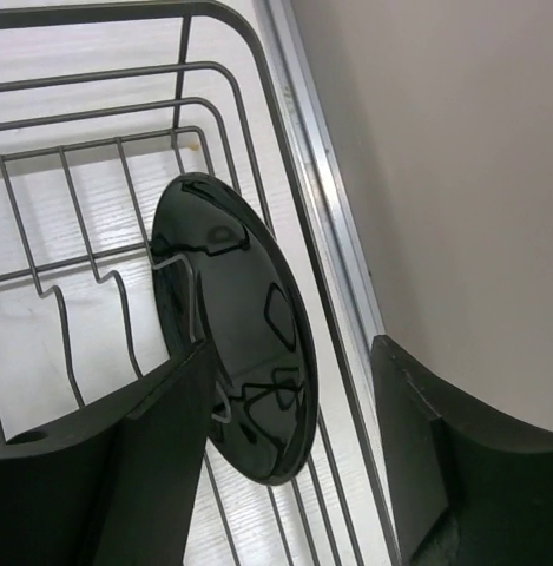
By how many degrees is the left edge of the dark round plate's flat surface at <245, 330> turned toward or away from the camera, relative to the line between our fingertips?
46 deg away

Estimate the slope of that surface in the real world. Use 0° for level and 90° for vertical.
67 deg

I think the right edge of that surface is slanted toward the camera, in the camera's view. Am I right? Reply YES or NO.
YES

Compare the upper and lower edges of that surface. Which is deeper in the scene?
Lower

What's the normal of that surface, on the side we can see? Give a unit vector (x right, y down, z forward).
x=-0.77, y=0.20, z=-0.60

